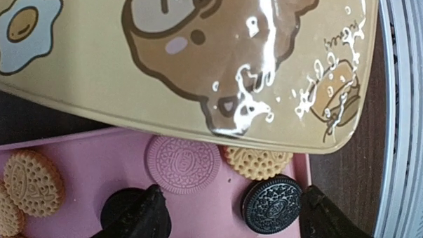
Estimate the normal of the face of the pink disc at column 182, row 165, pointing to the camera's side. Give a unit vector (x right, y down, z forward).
[0.18, 0.17, -0.97]

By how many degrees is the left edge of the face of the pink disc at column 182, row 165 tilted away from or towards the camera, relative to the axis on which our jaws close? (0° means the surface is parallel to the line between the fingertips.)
Towards the camera by 15 degrees

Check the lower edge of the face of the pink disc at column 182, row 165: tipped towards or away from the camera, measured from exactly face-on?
Away from the camera

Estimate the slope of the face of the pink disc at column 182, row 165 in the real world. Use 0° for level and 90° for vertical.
0 degrees

